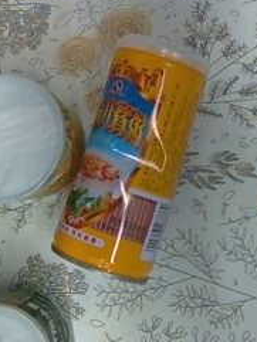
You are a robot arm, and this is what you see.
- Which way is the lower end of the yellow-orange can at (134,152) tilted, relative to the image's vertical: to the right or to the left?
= Left
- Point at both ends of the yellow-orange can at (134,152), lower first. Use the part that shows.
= (100,272) and (165,41)
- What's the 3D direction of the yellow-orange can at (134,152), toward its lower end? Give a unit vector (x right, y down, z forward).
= x=-0.28, y=0.96, z=0.02
